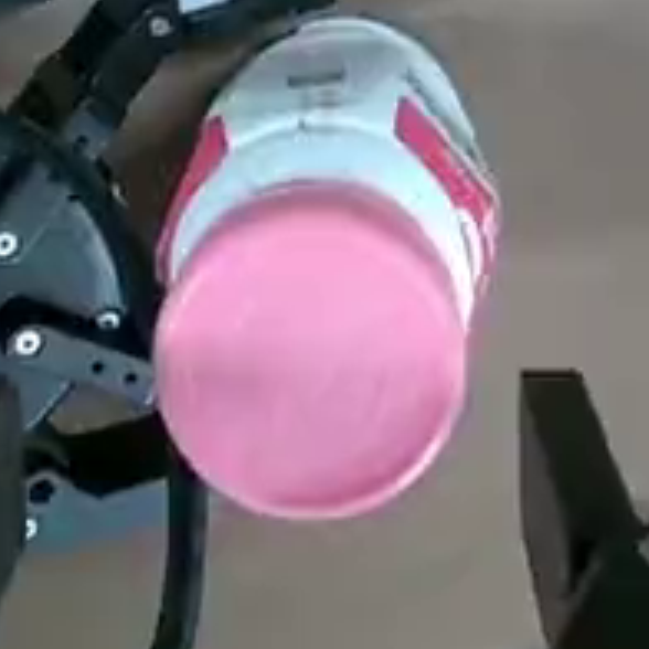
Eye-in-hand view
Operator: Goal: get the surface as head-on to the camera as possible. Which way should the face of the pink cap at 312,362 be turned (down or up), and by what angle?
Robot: Turn it up by 9 degrees.
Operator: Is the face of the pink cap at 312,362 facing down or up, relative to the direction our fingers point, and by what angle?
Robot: Up by 15 degrees.
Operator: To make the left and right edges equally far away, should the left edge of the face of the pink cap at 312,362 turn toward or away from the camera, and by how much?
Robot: 0 degrees.
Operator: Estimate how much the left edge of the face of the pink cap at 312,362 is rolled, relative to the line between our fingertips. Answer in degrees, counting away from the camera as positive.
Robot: -2
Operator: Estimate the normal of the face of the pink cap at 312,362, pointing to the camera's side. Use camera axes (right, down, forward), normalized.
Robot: x=0.00, y=0.14, z=-0.99
